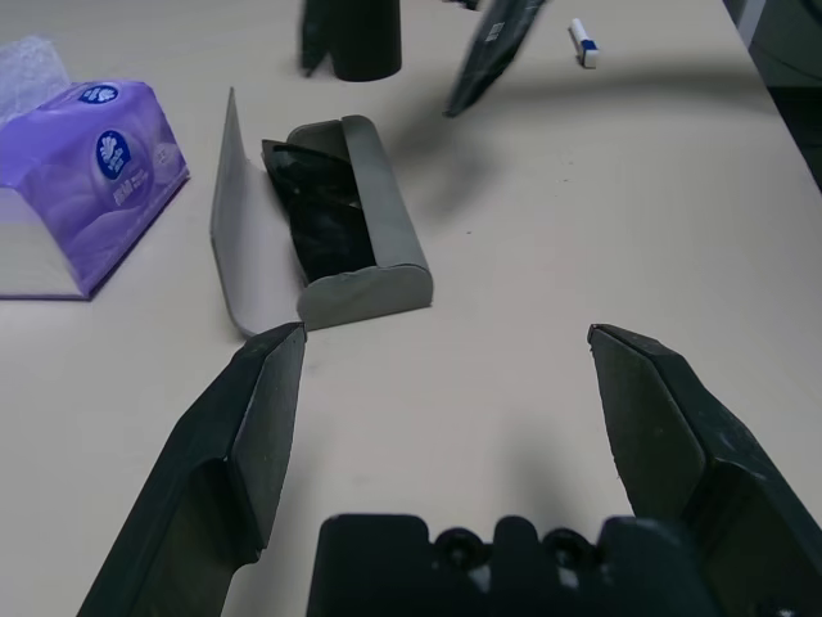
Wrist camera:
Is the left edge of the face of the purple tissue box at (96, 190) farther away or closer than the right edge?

Closer

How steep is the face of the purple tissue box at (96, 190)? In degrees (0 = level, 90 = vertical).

87°

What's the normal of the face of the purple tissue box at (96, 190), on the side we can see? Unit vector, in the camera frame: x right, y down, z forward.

[0.98, -0.03, -0.18]

